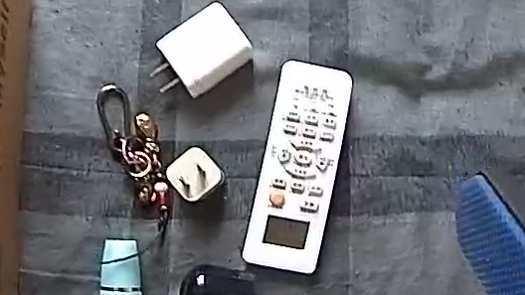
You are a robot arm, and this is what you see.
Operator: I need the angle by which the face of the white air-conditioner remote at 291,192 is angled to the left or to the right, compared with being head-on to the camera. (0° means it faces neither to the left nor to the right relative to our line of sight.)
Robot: To the right by 7 deg
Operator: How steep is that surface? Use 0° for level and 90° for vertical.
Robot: 2 deg
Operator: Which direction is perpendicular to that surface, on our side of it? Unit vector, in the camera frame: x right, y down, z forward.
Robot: [0.07, -0.07, -1.00]
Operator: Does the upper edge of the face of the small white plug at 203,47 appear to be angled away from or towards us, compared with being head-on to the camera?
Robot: Away from us
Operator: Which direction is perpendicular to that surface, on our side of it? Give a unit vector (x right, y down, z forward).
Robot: [0.02, -0.15, -0.99]
